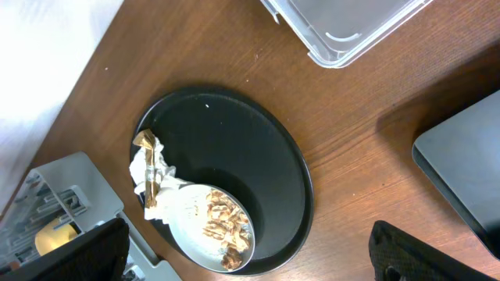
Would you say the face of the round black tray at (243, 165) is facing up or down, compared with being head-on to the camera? down
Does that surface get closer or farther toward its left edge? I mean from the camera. farther
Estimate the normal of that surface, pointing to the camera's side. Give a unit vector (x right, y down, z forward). (-0.38, 0.28, -0.88)
